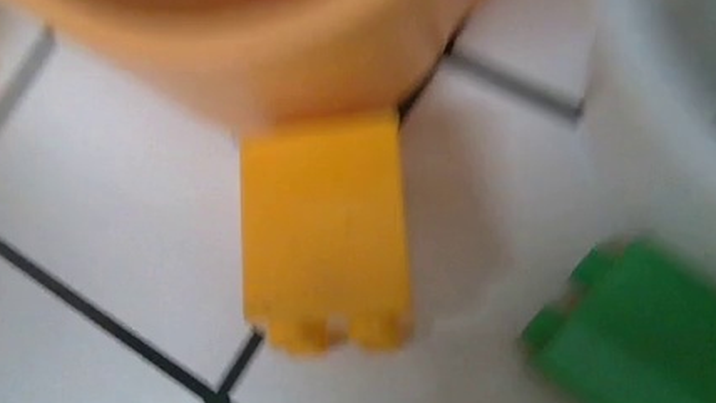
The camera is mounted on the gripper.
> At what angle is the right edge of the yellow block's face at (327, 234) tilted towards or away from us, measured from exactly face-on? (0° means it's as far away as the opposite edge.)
10° towards
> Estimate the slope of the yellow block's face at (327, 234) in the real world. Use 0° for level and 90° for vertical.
1°
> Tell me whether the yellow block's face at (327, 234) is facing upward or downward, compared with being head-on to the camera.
up
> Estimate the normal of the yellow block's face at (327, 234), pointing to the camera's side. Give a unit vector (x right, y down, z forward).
(-0.13, -0.30, -0.94)
